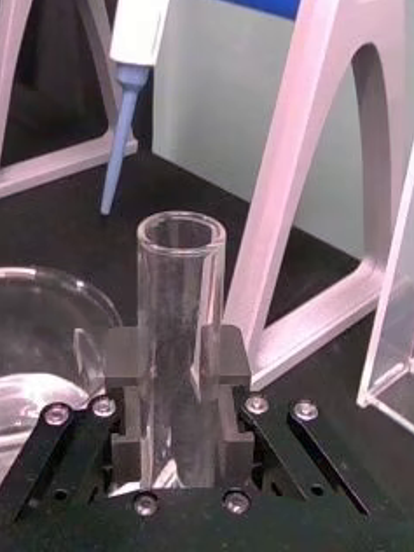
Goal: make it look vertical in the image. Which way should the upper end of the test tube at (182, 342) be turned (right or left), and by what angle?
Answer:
0 degrees
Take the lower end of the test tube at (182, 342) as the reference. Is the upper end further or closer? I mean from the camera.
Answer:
closer
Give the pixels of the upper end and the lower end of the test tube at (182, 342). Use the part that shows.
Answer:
(182, 212) and (183, 487)
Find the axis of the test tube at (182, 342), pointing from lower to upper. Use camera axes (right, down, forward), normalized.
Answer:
x=0.02, y=-0.89, z=-0.45
